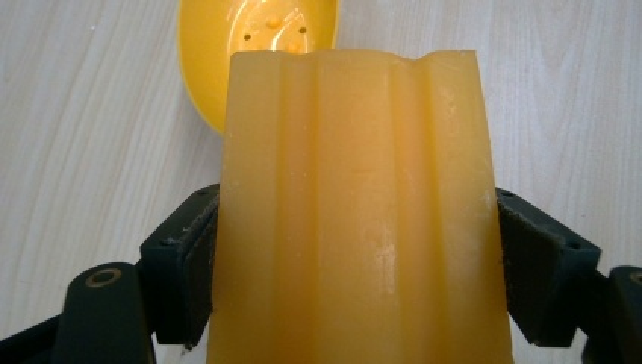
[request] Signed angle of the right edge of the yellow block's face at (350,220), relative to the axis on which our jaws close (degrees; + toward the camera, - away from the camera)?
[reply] 1
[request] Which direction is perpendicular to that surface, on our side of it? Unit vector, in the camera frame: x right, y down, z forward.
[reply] [-0.02, -0.19, -0.98]
